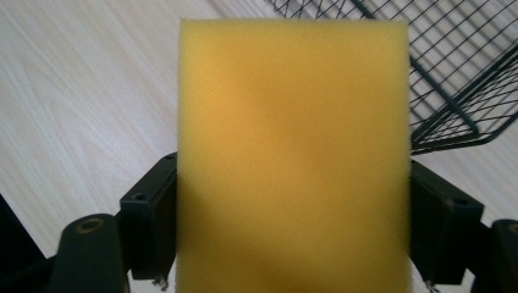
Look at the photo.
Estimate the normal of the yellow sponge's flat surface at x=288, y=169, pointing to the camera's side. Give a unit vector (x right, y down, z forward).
x=0.00, y=0.01, z=-1.00

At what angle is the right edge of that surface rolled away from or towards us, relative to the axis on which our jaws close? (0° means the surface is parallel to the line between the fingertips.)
0 degrees.

